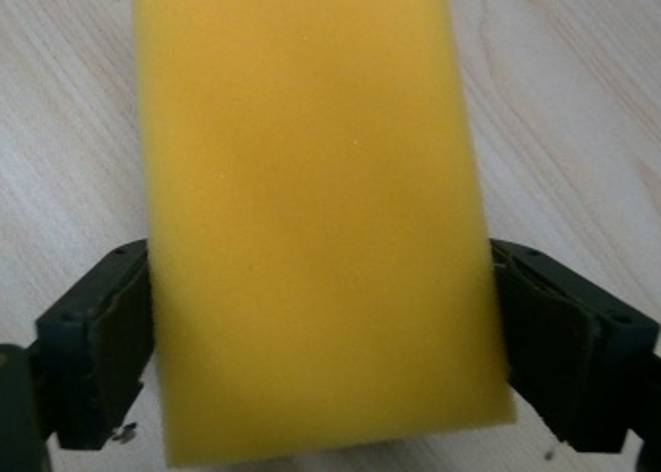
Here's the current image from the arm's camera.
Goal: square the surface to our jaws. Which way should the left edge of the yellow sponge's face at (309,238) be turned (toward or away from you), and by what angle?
0°
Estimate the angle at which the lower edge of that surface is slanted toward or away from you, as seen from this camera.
5° toward
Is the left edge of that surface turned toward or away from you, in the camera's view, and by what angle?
4° toward
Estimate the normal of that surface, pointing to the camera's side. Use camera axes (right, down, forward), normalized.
[0.11, -0.10, -0.99]
